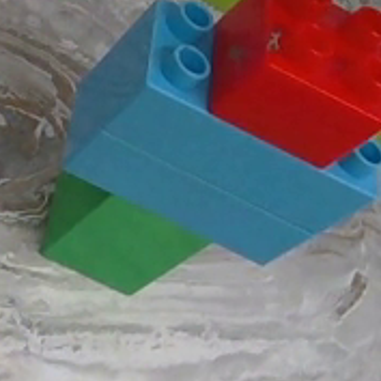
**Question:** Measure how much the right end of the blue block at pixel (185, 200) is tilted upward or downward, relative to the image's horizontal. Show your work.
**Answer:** Ends: right (301, 256); left (79, 149)
Result: 26° down.

